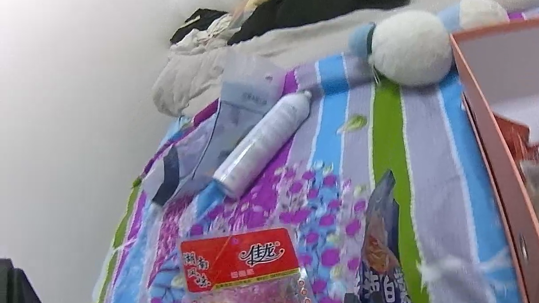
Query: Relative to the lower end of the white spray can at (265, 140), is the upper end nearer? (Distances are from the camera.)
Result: No.
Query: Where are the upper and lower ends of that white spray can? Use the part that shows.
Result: (309, 92) and (223, 191)
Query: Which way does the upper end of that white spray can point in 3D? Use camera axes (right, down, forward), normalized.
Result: (0.60, -0.71, 0.37)
